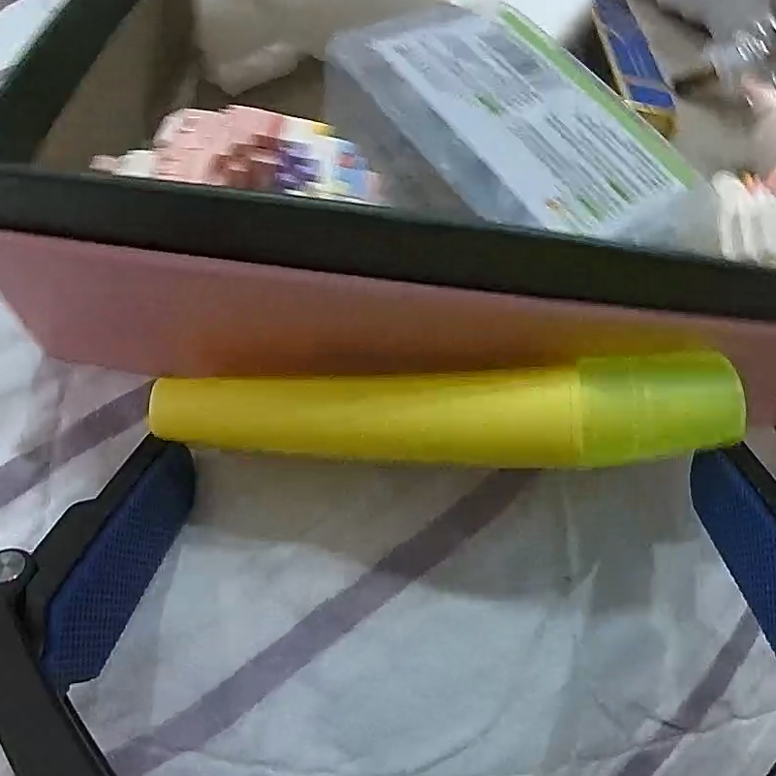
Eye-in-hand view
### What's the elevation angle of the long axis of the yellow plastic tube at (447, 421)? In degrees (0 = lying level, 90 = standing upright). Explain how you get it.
Ends: right (747, 402); left (147, 413)
Axis, left to right (right, down, forward): [0.98, -0.01, -0.19]
Up: [0.12, -0.39, -0.91]
Result: 18°.

